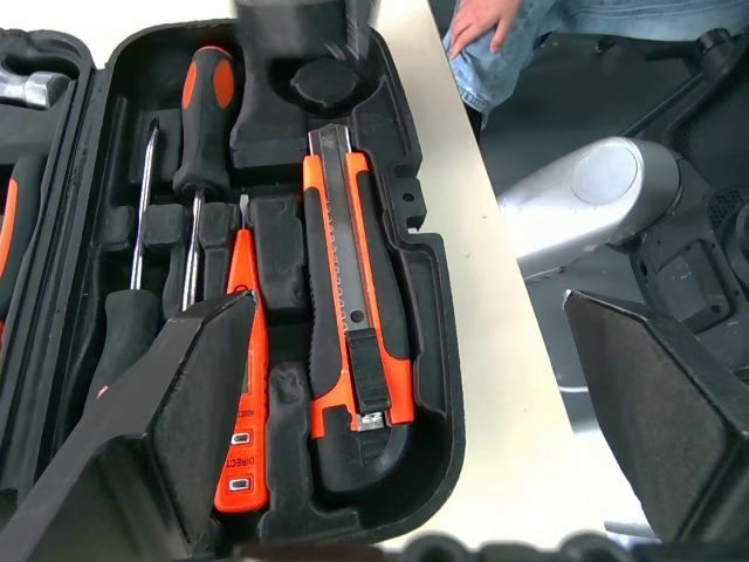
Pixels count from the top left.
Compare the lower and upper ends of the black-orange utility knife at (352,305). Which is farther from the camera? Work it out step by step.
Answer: Ends: lower (370,491); upper (335,124)
Axis, upper to lower (right, down, forward): (0.11, 0.89, -0.44)
Result: the upper end
